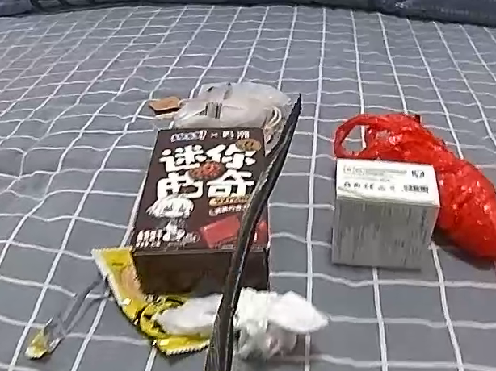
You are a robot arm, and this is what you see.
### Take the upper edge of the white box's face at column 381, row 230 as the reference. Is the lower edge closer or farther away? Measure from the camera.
farther away

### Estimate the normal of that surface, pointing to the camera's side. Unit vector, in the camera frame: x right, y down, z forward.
(-0.14, 0.65, -0.75)

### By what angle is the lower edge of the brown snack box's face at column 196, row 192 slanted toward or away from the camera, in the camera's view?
toward by 52 degrees

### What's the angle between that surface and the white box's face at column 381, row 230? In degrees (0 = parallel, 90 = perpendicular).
86 degrees

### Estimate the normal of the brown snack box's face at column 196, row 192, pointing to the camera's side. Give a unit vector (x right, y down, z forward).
(-0.02, -0.80, -0.61)

